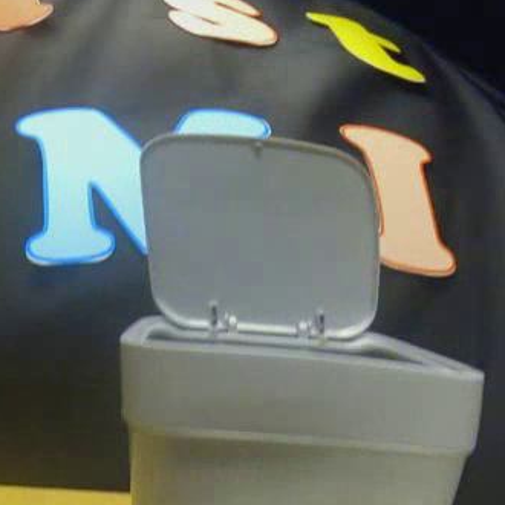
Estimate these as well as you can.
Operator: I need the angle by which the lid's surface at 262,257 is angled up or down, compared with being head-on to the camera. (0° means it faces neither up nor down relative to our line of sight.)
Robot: Up by 2°
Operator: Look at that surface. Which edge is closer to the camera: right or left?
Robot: Left
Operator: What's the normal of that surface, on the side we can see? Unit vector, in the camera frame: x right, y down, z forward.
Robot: x=0.15, y=-0.05, z=-0.99
